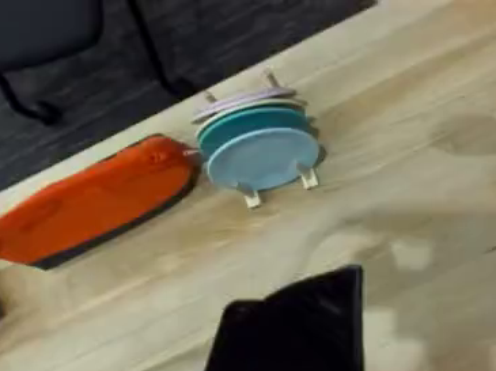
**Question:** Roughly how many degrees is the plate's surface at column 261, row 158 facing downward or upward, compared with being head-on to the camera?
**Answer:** 57° down

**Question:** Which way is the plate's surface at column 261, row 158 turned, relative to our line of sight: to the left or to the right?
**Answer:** right

